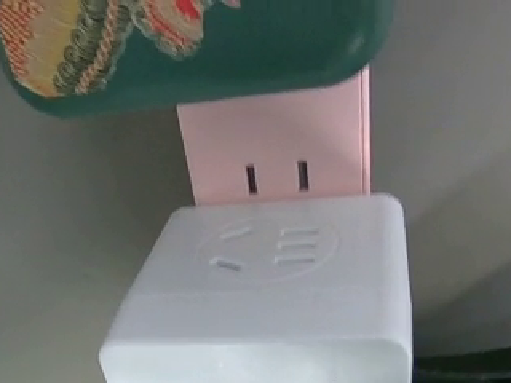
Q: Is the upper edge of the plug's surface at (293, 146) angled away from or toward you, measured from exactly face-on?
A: Toward.
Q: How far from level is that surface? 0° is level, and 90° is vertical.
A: 23 deg.
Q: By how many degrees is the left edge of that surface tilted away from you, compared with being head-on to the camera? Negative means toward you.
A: 1
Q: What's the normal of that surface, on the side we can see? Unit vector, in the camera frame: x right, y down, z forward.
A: x=-0.06, y=0.42, z=-0.91
